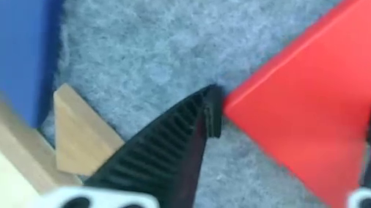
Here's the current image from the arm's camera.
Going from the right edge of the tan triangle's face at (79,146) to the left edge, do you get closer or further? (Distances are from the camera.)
further
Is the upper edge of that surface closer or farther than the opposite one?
closer
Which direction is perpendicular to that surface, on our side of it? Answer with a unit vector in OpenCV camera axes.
x=-0.23, y=0.59, z=-0.78
